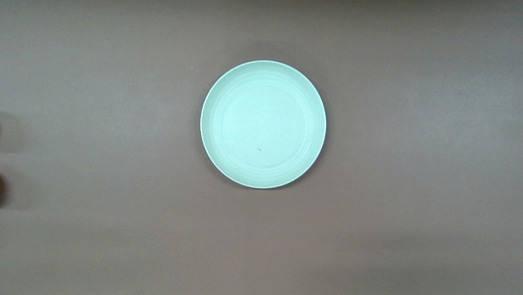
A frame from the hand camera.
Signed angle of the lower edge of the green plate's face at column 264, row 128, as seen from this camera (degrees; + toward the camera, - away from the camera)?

6

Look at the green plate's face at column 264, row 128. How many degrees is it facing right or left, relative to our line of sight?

left by 1°

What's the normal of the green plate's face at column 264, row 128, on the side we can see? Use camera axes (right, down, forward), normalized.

[-0.03, -0.04, -1.00]

